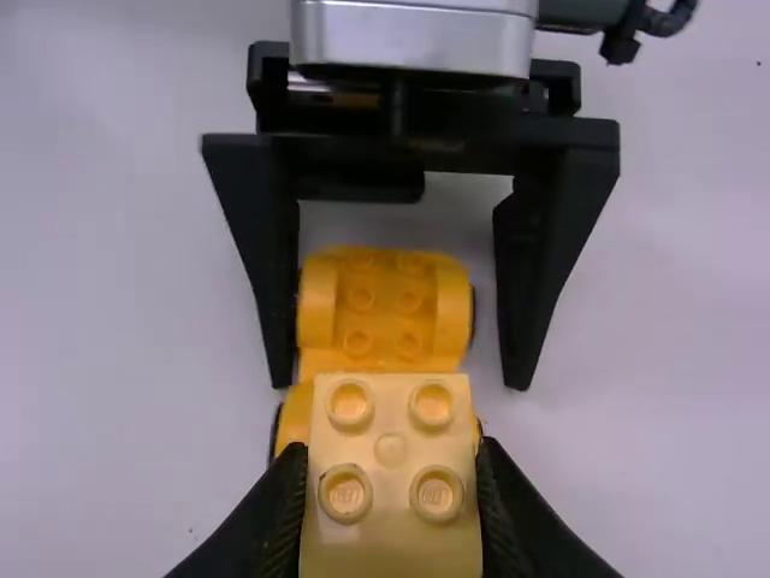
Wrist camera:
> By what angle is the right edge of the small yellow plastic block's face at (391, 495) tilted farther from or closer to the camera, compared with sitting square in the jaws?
1 degree closer
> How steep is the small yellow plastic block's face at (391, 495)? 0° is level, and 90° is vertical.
7 degrees
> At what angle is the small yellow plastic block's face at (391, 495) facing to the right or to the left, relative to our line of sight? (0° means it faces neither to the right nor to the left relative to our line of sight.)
1 degree left
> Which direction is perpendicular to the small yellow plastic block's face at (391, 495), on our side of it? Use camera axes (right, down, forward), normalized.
x=-0.04, y=-0.50, z=-0.86
